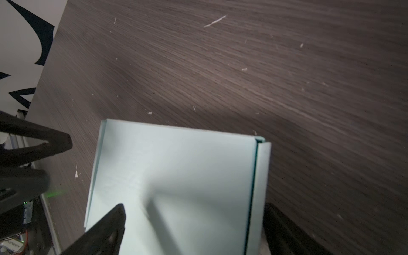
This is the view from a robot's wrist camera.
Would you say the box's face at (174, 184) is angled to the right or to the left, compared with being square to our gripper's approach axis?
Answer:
Left.
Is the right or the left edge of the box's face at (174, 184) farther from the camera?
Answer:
Left.
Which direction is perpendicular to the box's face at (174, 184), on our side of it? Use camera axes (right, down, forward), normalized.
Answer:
x=-0.39, y=-0.15, z=-0.91
